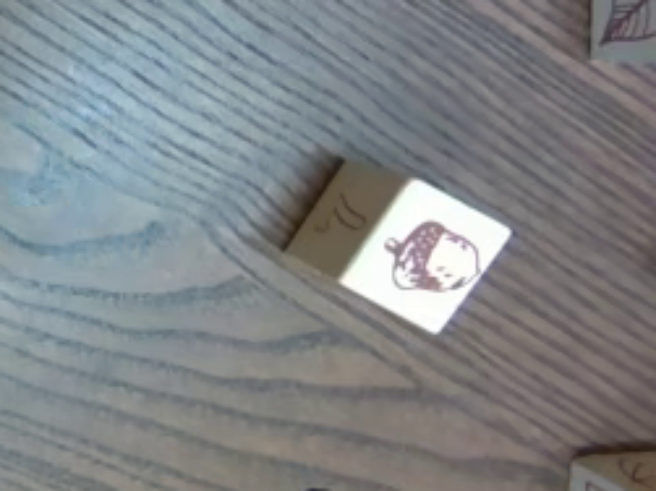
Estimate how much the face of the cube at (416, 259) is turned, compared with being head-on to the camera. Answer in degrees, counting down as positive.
18
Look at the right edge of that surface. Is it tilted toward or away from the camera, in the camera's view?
Away from the camera.
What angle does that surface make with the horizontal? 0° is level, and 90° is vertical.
3 degrees.
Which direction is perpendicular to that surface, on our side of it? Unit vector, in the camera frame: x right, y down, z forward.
(0.44, 0.25, -0.86)
